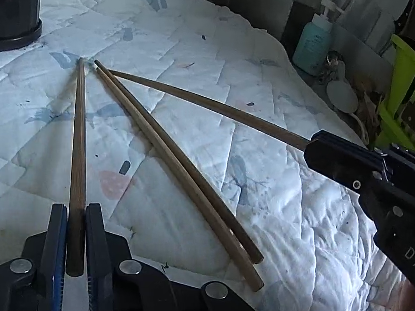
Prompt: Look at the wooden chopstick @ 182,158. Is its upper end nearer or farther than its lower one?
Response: Farther

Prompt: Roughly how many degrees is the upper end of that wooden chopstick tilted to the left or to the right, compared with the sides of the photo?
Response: 39 deg left

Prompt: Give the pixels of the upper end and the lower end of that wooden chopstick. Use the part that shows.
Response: 96,59 and 260,262

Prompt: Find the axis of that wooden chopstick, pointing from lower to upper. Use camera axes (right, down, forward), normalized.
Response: [-0.62, -0.68, 0.39]

